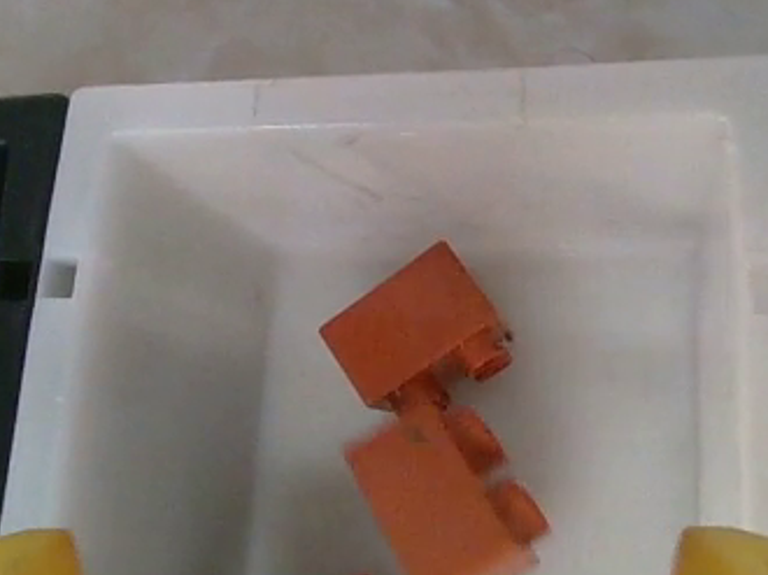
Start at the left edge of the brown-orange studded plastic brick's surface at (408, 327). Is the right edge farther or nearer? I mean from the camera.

nearer

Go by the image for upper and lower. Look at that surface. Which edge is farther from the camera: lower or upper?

upper

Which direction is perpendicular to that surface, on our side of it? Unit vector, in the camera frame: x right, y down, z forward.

[-0.22, -0.18, -0.96]

